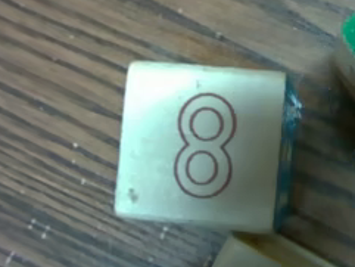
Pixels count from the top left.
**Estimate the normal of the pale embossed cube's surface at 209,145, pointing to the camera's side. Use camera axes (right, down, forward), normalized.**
[-0.27, -0.06, -0.96]

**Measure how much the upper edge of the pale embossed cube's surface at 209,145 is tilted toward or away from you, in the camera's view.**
2 deg away from me

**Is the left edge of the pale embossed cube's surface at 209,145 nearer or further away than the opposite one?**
Further away

